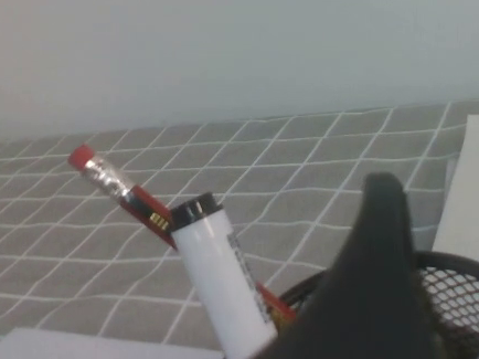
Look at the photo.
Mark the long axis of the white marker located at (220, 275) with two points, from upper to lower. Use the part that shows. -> (189, 200) and (253, 353)
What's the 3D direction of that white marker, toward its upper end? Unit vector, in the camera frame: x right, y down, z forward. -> (-0.40, -0.91, 0.07)
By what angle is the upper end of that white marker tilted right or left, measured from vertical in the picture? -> 22° left
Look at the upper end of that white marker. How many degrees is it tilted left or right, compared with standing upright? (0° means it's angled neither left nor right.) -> 2° right
